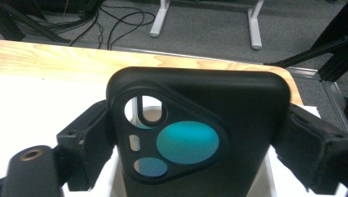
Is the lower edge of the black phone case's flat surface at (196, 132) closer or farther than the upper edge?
farther

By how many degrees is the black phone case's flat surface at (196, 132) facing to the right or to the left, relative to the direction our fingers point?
1° to the left

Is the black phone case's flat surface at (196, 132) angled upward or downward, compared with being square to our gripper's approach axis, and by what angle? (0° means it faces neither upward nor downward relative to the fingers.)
10° downward

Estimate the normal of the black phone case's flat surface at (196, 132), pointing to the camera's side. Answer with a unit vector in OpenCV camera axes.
(-0.02, 0.45, -0.89)

